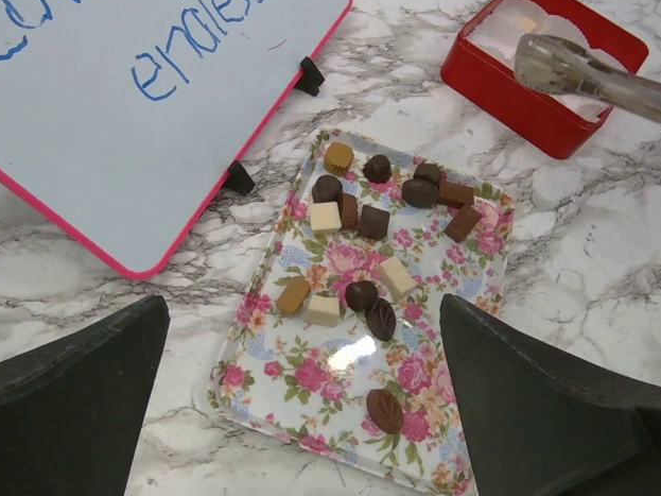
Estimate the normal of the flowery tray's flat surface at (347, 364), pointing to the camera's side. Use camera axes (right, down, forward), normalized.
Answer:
x=0.17, y=-0.42, z=-0.89
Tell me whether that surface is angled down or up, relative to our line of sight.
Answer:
Up.
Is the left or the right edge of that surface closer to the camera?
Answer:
The left edge.
